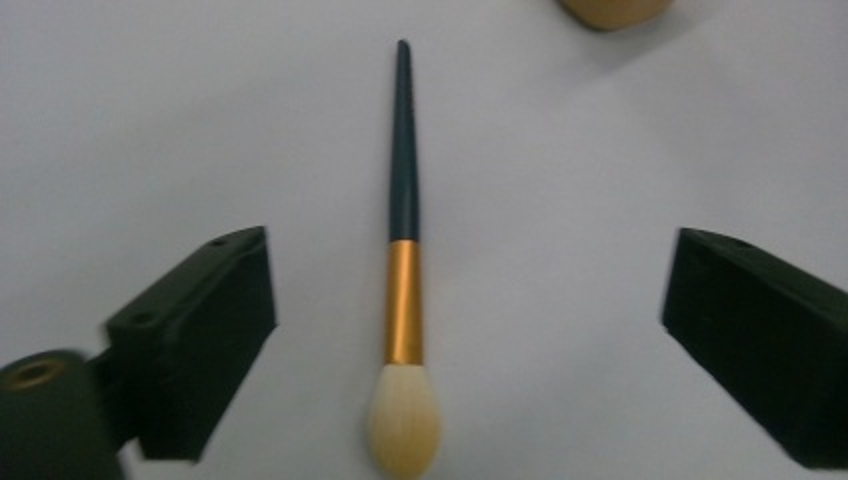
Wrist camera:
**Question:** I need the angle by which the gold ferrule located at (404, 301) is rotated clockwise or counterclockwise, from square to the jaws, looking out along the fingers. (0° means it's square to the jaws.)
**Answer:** 1° CW

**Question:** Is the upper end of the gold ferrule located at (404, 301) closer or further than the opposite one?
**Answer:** Further

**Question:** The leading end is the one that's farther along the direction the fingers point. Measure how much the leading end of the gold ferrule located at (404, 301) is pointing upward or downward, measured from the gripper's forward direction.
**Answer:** 51° up

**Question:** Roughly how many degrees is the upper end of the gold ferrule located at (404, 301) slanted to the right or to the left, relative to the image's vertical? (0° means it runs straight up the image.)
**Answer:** 1° right

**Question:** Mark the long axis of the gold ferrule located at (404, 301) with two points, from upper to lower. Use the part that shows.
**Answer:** (406, 241) and (403, 363)

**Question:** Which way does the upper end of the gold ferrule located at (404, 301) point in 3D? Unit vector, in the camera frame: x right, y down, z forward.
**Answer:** [0.01, -0.93, 0.36]

